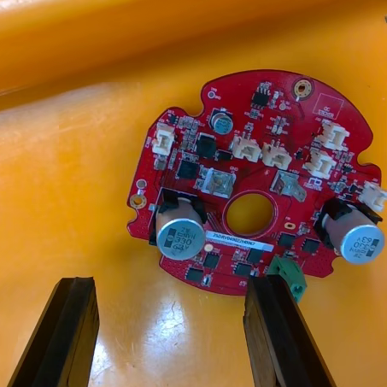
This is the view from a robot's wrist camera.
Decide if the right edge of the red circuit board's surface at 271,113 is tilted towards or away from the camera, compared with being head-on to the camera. away from the camera
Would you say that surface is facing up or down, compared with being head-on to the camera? down
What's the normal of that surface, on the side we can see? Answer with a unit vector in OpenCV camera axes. (0.11, 0.44, -0.89)
